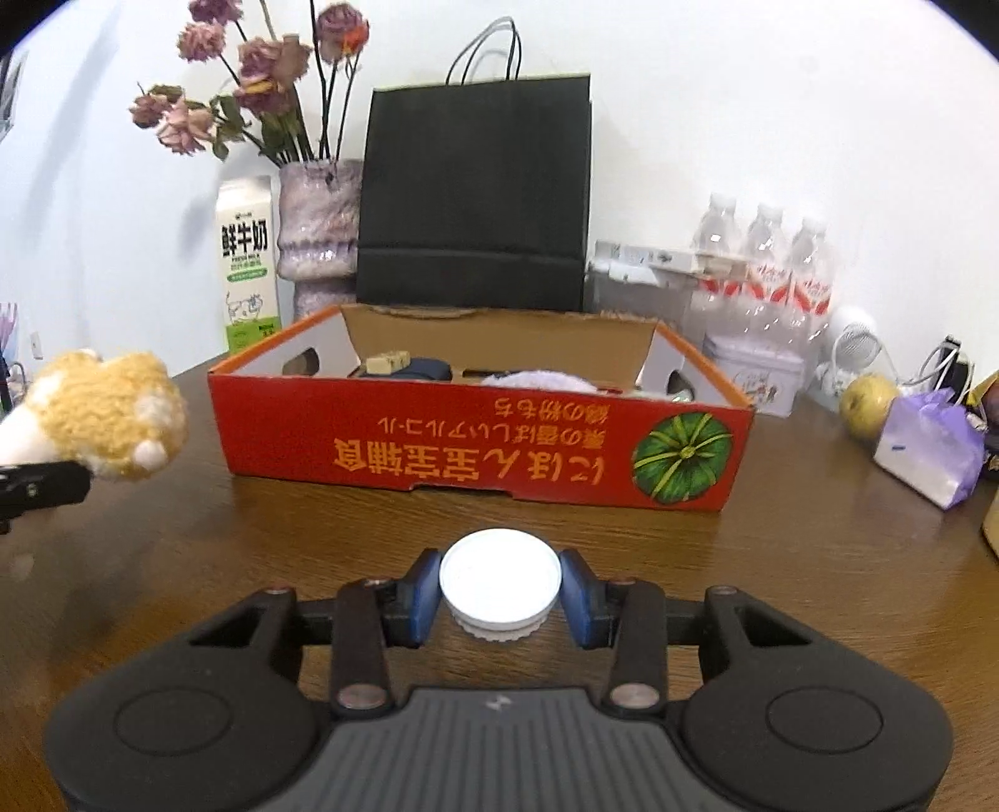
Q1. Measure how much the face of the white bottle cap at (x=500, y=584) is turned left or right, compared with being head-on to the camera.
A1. 1 deg right.

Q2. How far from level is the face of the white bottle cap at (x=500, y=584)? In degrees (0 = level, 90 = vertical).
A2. 10 deg.

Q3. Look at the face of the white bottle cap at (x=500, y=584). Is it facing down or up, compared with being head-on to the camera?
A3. Up.

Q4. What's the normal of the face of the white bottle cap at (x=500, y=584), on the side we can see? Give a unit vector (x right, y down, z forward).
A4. (0.02, -0.85, -0.53)

